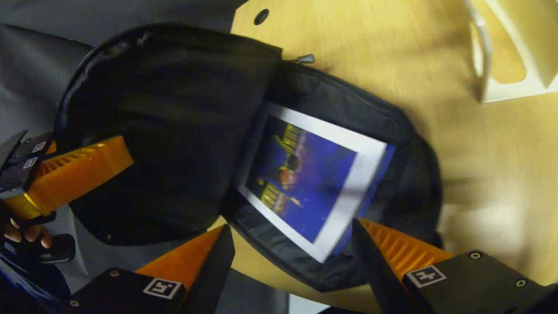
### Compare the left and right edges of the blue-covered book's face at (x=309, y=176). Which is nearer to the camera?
The right edge

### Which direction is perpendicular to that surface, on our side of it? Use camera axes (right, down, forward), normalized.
(-0.70, 0.01, -0.71)

